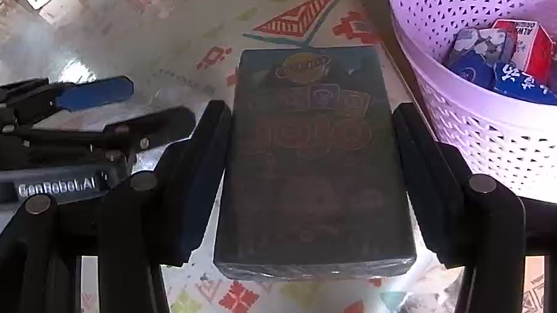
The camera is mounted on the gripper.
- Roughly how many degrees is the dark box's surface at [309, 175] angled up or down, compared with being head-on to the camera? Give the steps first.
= Normal (right, down, forward): (-0.11, -0.52, -0.85)
Result: 28° up.
